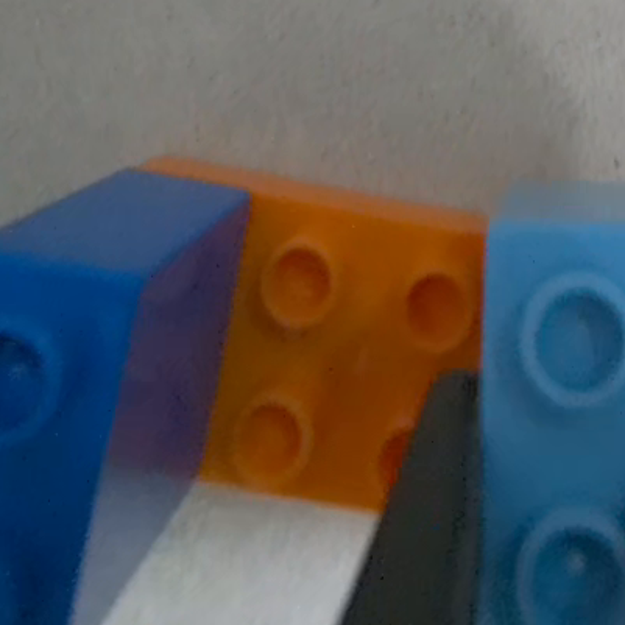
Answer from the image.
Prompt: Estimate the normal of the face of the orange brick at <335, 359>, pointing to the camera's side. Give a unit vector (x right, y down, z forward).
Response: x=-0.25, y=0.16, z=-0.96

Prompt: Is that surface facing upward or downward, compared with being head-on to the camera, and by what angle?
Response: Downward by 11°.

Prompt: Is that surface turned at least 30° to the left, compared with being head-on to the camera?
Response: Nope.

